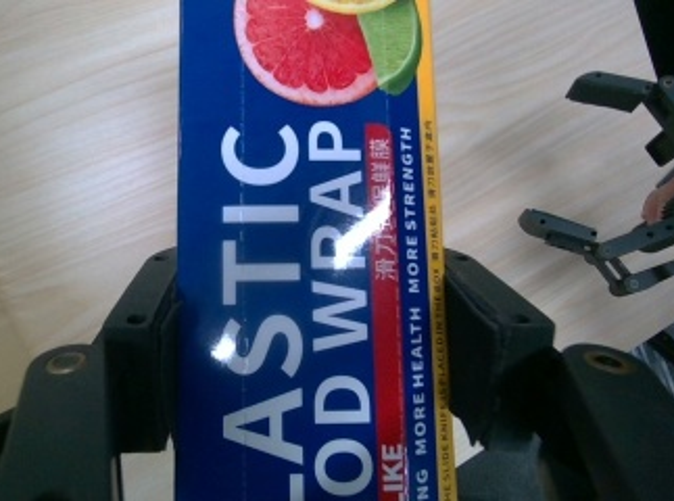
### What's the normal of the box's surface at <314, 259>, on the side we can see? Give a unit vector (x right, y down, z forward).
(0.20, -0.13, -0.97)

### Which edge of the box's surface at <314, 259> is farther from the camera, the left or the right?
The right edge.

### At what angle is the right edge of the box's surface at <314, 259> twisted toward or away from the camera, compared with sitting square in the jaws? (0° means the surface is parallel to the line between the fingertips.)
Away from the camera by 2 degrees.

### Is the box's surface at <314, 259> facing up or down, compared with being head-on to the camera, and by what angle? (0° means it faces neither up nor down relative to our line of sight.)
Up by 6 degrees.

